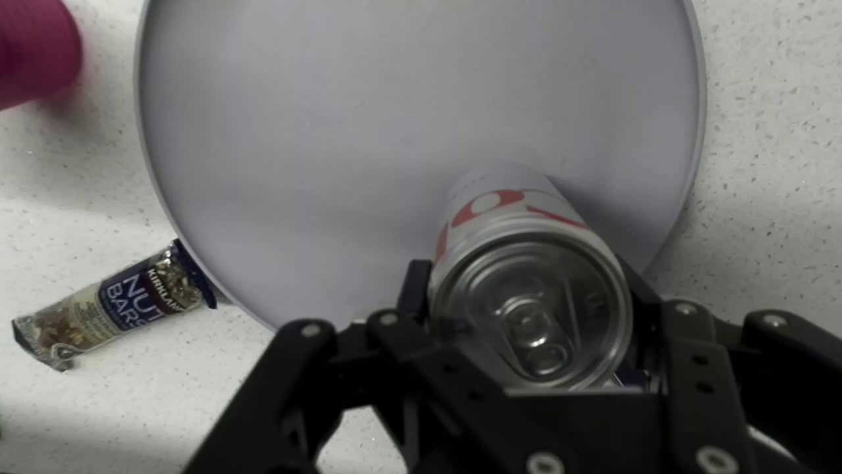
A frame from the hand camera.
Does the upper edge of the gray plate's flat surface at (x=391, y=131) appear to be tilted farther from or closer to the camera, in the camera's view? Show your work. Normal (right, down, forward): [-0.10, 0.40, -0.91]
Result: closer
